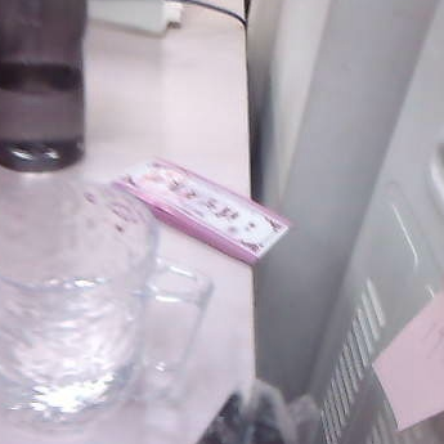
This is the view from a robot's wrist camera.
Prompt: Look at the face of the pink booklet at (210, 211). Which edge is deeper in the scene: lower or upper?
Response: upper

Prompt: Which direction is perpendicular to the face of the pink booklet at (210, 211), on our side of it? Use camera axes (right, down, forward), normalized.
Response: [0.16, -0.78, -0.61]

